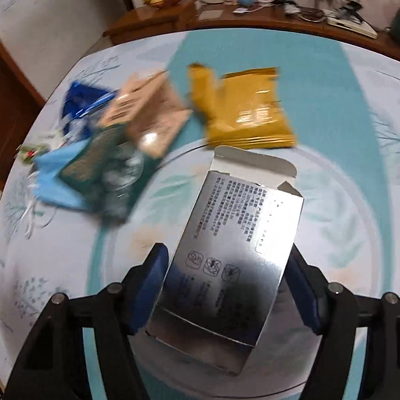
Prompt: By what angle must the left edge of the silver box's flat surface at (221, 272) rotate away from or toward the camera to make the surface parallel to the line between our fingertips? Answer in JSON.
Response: {"turn": "toward", "degrees": 7}

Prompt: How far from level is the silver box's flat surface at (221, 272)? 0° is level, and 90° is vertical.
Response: 4°

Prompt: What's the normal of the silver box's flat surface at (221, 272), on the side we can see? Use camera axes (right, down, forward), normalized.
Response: [-0.22, -0.40, -0.89]

